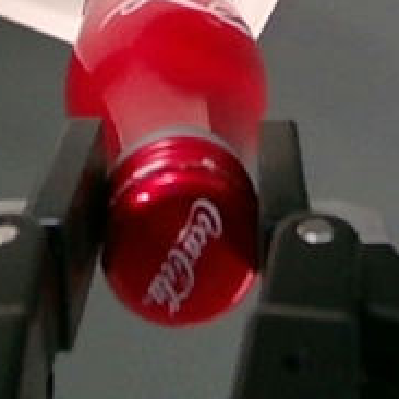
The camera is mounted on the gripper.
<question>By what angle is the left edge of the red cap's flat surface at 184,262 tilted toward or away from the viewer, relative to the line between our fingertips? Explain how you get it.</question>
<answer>Normal (right, down, forward): x=-0.04, y=0.44, z=-0.90
Line between the fingertips: x=1.00, y=-0.01, z=-0.04
Result: 0 deg</answer>
